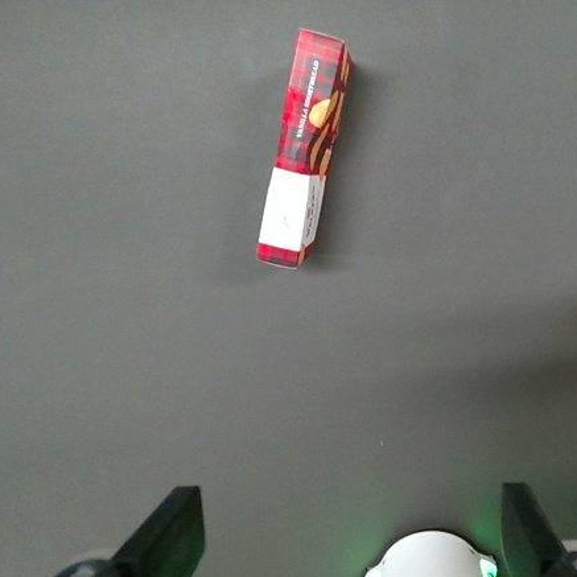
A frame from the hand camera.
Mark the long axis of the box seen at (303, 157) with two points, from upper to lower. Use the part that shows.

(327, 35) and (282, 266)

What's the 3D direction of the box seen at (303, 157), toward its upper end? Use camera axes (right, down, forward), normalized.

(0.19, -0.95, -0.26)

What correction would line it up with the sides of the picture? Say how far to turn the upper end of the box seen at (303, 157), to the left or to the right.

Turn it left by 11 degrees.

